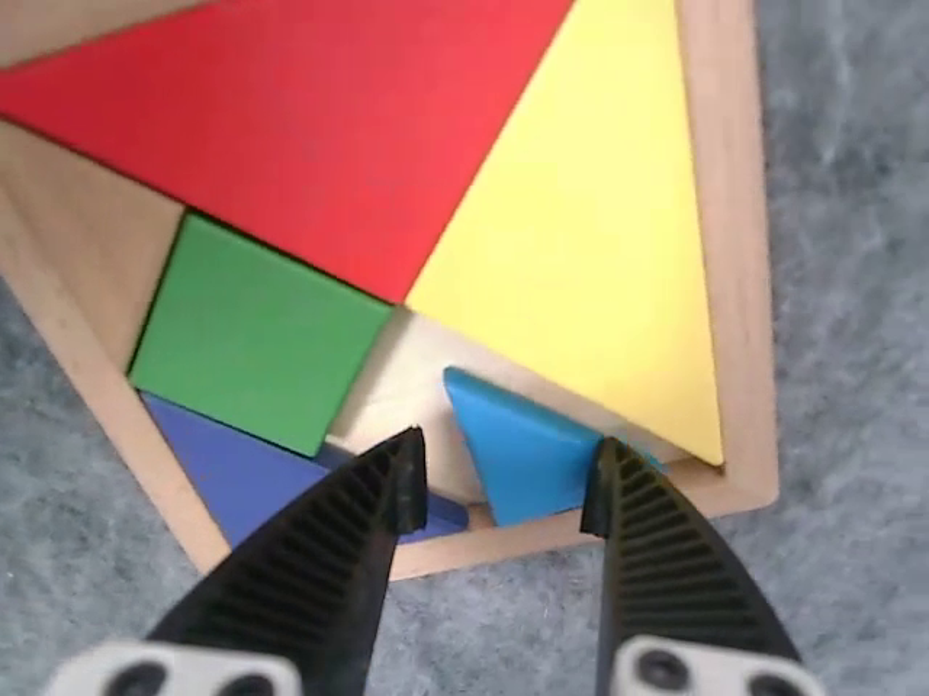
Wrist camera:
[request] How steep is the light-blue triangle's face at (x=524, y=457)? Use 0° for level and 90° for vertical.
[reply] 2°
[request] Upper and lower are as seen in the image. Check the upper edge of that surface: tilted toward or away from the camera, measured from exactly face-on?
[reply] Toward
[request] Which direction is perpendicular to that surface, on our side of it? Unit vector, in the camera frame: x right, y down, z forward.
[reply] (-0.03, 0.49, -0.87)
